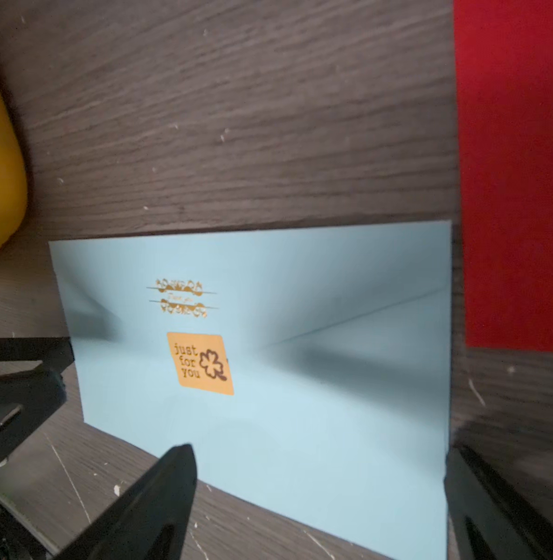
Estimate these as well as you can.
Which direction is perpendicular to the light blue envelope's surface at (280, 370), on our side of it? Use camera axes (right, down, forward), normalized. x=-0.59, y=0.22, z=-0.77
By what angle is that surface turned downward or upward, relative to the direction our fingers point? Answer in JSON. {"direction": "up", "degrees": 12}
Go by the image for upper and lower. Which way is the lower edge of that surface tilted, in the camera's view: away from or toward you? away
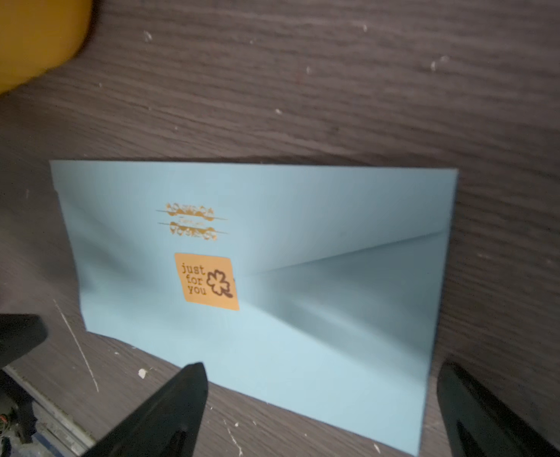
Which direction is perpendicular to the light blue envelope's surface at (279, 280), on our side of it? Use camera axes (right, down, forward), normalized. x=-0.53, y=0.25, z=-0.81
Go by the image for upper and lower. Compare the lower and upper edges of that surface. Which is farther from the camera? lower
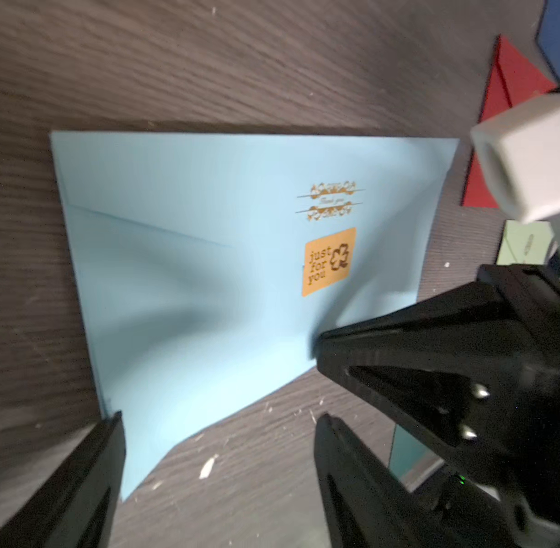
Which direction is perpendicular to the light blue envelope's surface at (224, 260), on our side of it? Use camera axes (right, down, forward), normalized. x=0.70, y=0.24, z=-0.67
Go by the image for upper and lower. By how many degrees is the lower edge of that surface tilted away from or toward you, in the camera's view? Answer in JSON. {"direction": "away", "degrees": 15}
